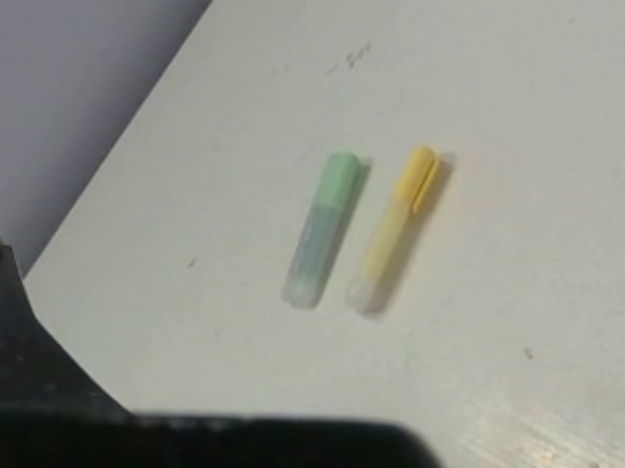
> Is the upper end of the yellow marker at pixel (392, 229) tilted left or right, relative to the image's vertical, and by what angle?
26 deg right
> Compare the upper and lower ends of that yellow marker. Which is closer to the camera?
lower
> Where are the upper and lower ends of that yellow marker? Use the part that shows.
(432, 147) and (354, 308)
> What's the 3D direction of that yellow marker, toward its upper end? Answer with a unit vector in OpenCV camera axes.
x=0.42, y=-0.90, z=0.12
